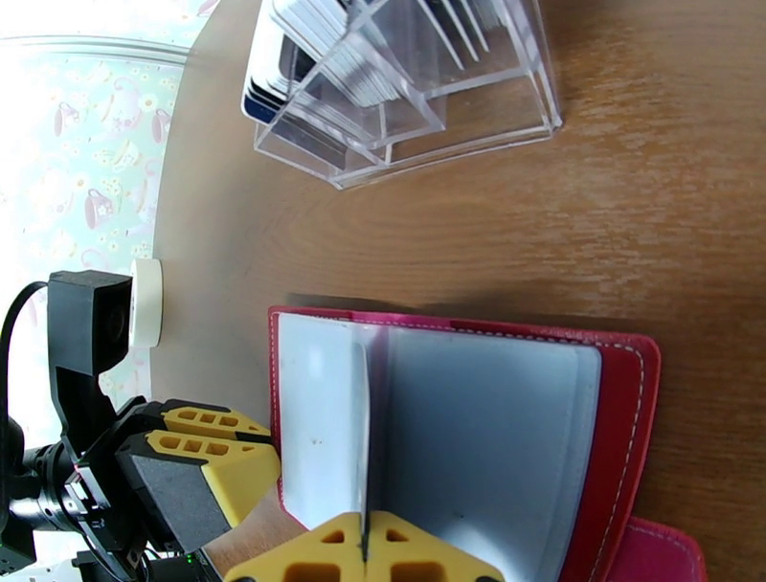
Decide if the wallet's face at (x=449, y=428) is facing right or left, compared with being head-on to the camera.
Left.

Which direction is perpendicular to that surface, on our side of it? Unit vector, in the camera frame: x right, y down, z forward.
x=-0.73, y=-0.03, z=-0.68

